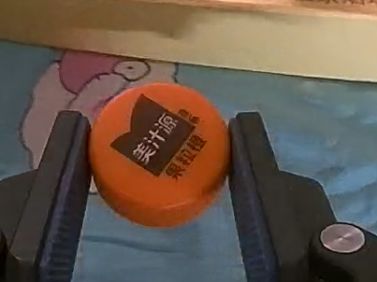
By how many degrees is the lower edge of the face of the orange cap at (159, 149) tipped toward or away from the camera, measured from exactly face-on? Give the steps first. Normal (right, down, forward): (0.03, -0.34, -0.94)
Result: 19° toward
